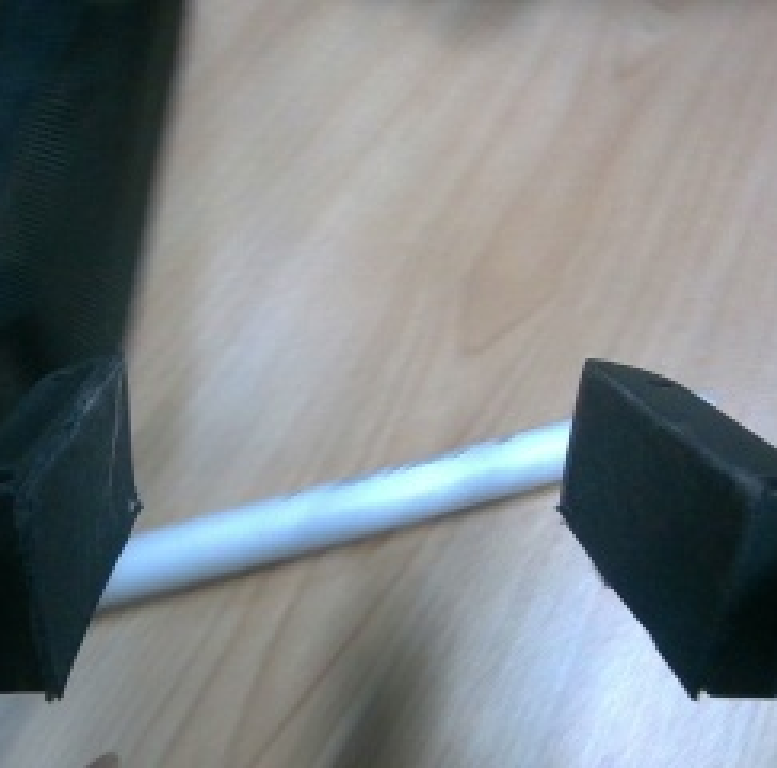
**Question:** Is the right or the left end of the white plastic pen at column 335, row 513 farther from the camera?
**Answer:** The right end.

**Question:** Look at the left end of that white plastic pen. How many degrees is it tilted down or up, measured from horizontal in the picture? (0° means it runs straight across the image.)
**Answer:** Down by 16°.

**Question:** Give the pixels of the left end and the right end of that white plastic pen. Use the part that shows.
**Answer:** column 93, row 580 and column 579, row 445

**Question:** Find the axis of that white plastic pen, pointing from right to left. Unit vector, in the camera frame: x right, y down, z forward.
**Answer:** [-0.93, 0.24, -0.28]

